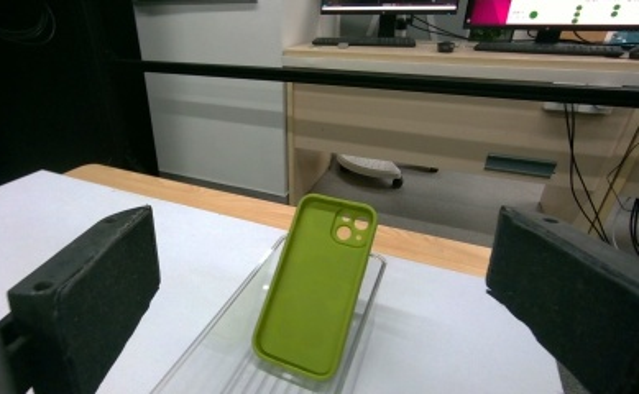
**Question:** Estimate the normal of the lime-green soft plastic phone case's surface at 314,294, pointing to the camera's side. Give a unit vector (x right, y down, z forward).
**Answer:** (-0.16, -0.41, -0.90)

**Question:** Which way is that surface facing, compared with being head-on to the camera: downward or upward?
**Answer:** up

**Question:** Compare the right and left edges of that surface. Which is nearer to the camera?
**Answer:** right

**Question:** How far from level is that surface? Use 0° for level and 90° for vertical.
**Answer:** 40°

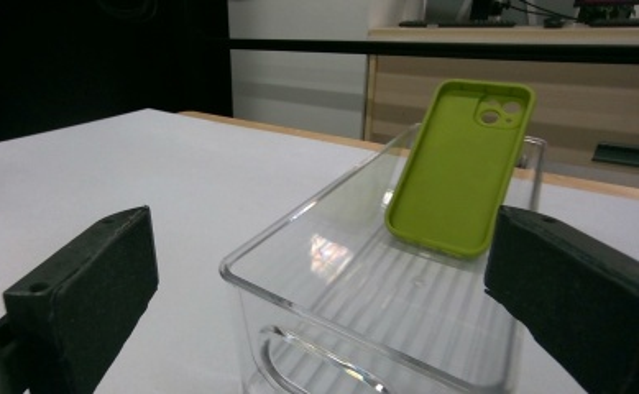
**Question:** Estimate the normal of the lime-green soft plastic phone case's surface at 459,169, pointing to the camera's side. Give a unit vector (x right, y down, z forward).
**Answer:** (-0.26, -0.45, -0.85)

